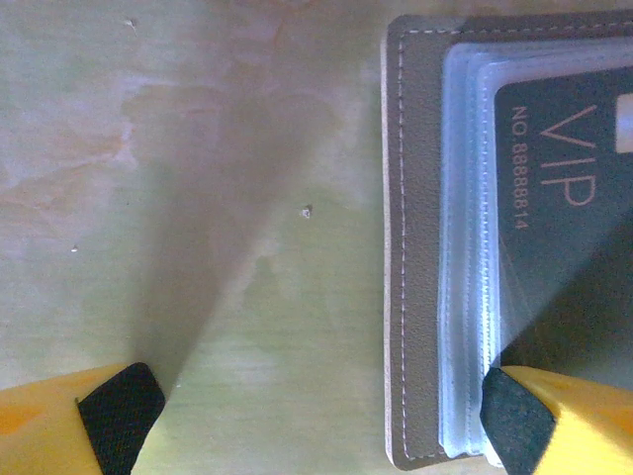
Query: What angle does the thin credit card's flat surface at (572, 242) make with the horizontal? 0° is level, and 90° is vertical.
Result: 5 degrees
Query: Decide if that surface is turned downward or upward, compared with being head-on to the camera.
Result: down
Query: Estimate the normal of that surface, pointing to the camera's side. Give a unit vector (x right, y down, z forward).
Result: (-0.02, 0.14, -0.99)
